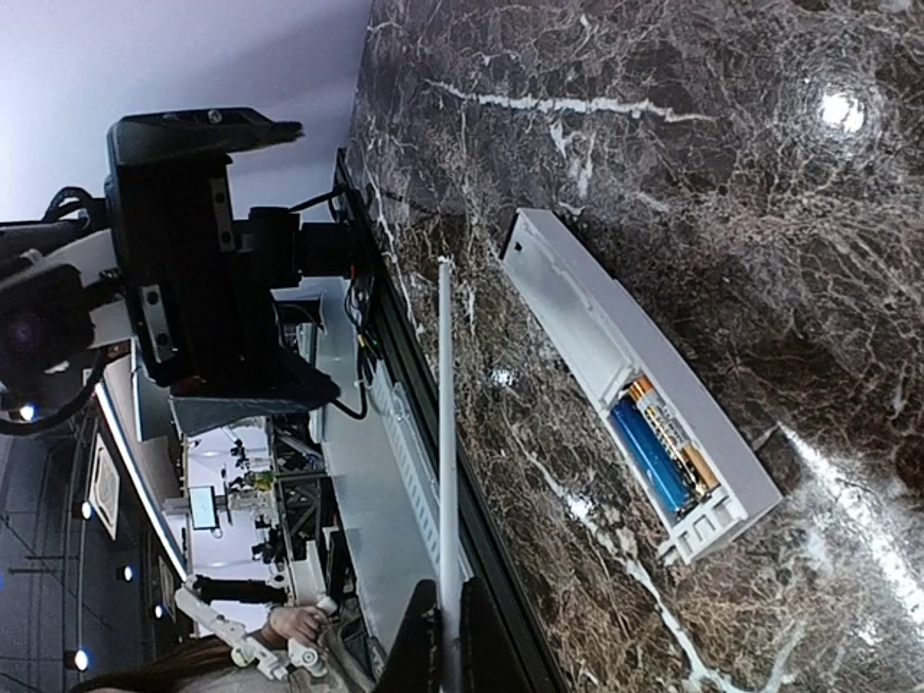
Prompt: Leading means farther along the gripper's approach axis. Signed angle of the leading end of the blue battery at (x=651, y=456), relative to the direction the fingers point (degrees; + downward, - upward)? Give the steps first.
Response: Ends: upper (x=617, y=403); lower (x=683, y=510)
Axis, lower to upper (right, down, forward): x=-0.31, y=-0.68, z=0.67
Fingers: x=-0.02, y=-0.43, z=0.90
Result: -20

